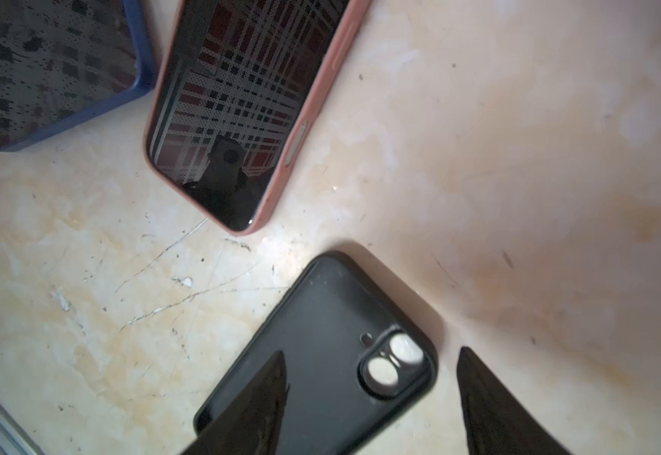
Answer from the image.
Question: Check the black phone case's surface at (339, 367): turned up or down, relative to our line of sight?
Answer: down

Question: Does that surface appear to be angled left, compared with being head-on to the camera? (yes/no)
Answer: yes

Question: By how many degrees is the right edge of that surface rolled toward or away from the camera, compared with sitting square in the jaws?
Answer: 14° toward the camera

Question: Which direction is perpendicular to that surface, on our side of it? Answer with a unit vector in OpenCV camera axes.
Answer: [-0.36, 0.18, -0.91]

